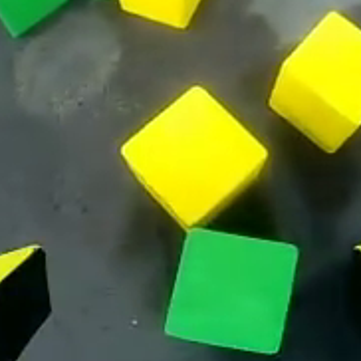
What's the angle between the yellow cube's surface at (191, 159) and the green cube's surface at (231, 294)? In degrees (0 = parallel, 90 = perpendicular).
8 degrees.
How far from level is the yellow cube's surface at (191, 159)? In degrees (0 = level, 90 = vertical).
6 degrees.
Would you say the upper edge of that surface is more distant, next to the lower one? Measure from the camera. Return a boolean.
True
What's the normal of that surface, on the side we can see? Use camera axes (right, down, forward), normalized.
x=-0.09, y=-0.13, z=-0.99
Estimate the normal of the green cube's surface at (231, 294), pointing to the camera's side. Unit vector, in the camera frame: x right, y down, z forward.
x=-0.09, y=-0.26, z=-0.96
